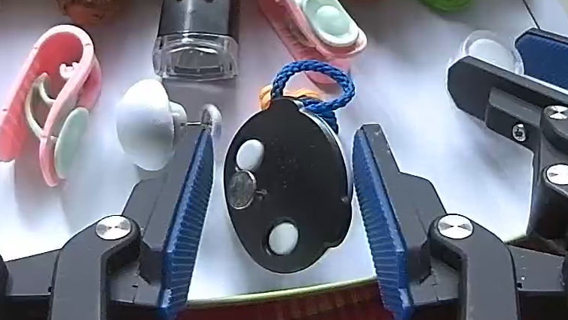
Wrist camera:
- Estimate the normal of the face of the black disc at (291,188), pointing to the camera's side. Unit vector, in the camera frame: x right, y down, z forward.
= (-0.36, -0.01, -0.93)
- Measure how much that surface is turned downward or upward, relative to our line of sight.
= 3° down
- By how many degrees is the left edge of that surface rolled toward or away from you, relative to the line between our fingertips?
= 22° away
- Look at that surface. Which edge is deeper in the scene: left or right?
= left
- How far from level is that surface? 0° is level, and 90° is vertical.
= 36°
